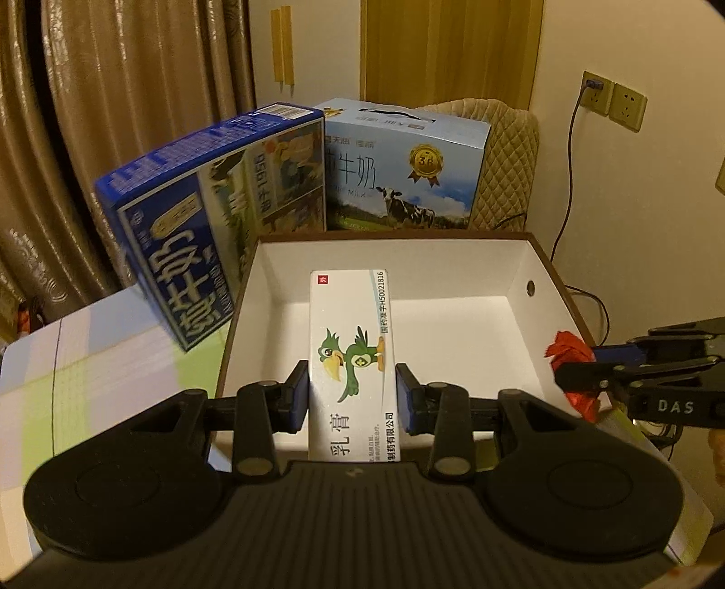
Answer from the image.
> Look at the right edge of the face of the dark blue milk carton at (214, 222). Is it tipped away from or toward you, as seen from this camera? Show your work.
Normal (right, down, forward): [0.79, 0.47, -0.40]
Result: away
